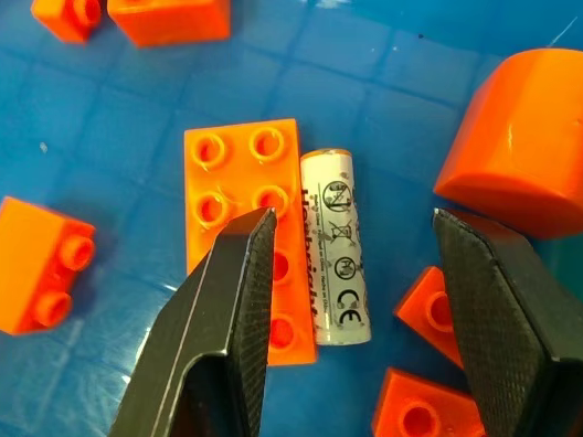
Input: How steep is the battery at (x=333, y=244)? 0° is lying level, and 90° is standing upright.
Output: 1°
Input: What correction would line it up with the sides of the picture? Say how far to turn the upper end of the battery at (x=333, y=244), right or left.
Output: turn it right by 3°
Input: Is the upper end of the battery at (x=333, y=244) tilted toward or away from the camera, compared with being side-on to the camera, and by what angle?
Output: away from the camera by 5°
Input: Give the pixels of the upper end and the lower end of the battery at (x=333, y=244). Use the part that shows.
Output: (x=328, y=149) and (x=339, y=345)
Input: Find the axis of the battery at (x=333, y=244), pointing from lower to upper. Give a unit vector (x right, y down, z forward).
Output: (-0.04, -0.99, 0.15)
